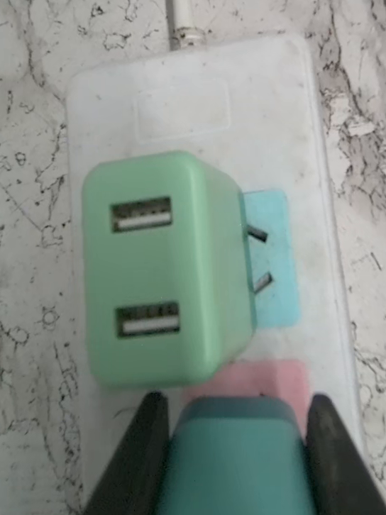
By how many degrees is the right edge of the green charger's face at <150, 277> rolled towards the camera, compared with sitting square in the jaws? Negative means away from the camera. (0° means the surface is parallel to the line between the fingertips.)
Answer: 8
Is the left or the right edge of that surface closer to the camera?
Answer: the right edge
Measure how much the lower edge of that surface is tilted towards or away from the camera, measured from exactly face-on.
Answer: away from the camera by 4°
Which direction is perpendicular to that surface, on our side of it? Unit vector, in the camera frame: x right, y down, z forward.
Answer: [-0.21, 0.04, -0.98]
